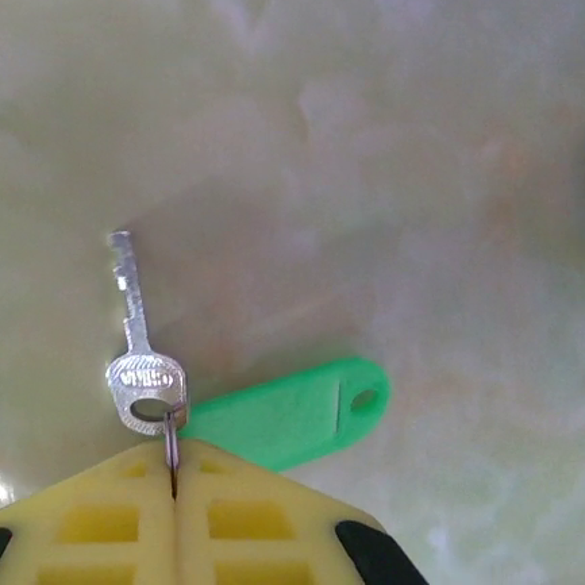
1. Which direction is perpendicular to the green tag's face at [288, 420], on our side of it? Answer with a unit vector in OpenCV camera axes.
(0.45, 0.30, -0.84)
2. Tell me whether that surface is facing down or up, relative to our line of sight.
down
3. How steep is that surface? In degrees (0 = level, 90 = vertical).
1°
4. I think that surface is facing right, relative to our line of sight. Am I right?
yes
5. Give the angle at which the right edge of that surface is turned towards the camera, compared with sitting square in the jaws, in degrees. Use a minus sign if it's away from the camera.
-14
